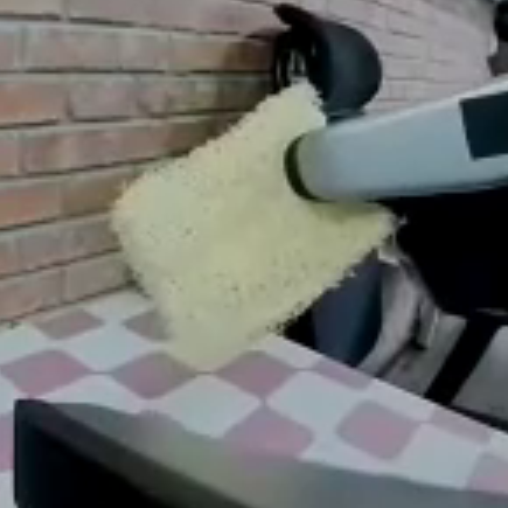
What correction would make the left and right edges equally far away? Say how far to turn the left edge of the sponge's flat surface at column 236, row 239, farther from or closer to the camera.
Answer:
turn it farther from the camera by 13 deg
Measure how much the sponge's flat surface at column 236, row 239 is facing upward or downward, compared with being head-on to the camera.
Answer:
upward by 6 deg
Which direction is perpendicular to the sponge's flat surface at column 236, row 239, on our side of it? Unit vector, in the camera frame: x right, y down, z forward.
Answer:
x=0.25, y=-0.08, z=-0.96
